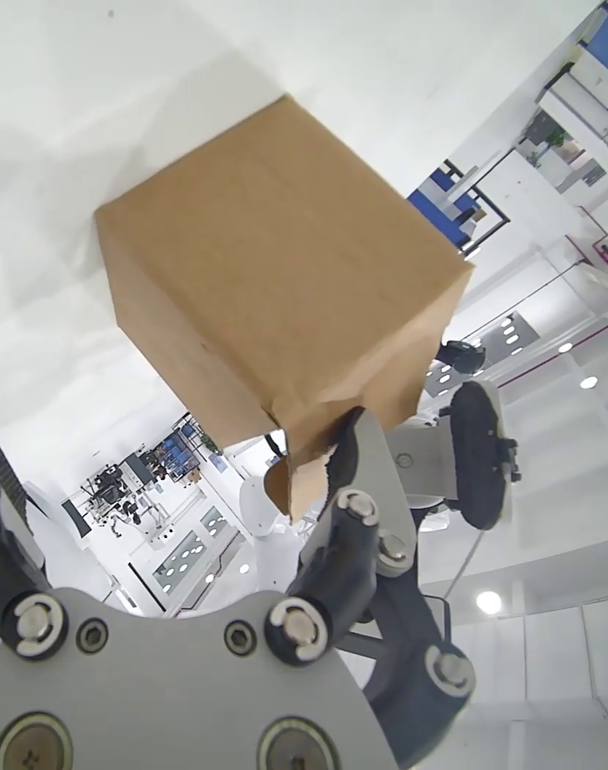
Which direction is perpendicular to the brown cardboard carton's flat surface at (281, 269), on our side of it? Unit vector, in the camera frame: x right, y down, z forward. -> x=0.37, y=-0.24, z=-0.90
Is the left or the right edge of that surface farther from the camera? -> The right edge
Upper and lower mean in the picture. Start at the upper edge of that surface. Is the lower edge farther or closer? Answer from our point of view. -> Closer
